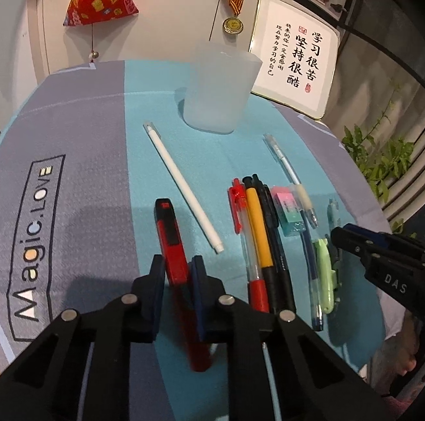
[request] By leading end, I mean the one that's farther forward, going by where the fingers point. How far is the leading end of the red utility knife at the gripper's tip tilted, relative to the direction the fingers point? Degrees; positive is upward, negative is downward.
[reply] 46
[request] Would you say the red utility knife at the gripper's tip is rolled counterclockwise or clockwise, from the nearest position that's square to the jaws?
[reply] CCW.
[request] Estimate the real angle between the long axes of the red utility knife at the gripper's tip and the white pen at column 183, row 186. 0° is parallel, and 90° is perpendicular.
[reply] 13 deg.
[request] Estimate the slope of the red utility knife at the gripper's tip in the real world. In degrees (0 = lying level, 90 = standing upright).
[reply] 0 deg.
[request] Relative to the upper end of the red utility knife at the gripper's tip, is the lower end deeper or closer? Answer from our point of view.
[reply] Closer.
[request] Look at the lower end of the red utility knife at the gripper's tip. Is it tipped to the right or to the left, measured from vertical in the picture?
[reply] Right.
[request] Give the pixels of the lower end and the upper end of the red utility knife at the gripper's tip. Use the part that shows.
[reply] column 201, row 372 and column 161, row 198
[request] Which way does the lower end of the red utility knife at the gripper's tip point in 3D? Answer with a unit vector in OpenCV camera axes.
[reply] x=0.28, y=0.86, z=-0.43
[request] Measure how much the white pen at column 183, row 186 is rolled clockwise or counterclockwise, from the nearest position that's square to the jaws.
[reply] CCW by 33 deg.
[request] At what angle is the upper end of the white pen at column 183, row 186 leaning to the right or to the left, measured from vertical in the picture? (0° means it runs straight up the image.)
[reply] Left by 30 deg.
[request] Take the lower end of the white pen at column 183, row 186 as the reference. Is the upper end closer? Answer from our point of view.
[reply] No.
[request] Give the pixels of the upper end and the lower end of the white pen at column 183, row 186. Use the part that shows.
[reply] column 145, row 122 and column 221, row 252
